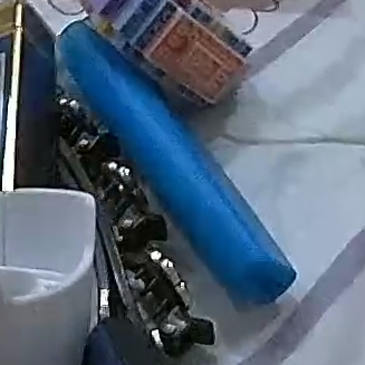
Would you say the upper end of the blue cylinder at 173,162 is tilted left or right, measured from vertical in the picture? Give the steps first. Ends: upper 63,30; lower 276,298
Result: Left
